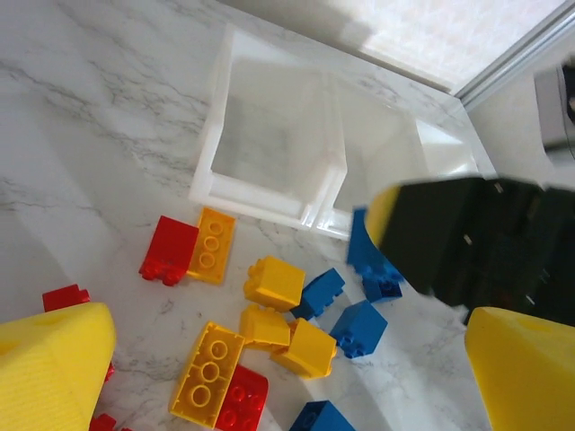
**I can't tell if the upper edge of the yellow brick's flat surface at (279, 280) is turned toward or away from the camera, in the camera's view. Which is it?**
Away from the camera

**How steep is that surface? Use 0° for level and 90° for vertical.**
2 degrees

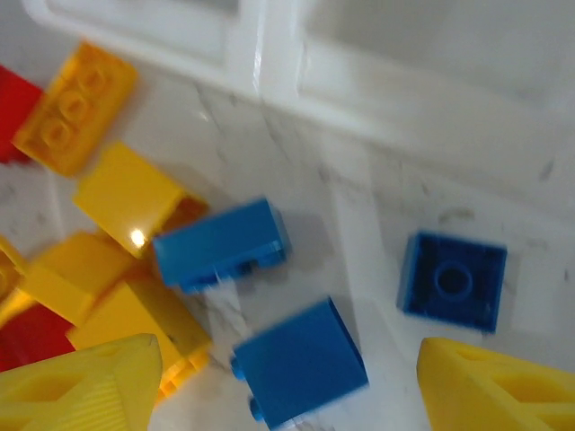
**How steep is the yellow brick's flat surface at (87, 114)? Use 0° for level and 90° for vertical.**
3 degrees

